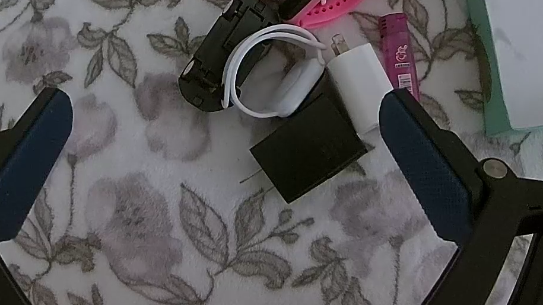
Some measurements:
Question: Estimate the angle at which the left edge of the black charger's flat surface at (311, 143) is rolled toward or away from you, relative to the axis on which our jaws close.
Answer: 13 degrees away

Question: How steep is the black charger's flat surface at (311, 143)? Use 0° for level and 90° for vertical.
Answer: 7 degrees

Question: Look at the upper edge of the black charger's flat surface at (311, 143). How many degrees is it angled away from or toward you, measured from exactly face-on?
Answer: 1 degree toward

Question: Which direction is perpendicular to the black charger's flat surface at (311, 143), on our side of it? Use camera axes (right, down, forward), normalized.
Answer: x=-0.08, y=0.04, z=-1.00

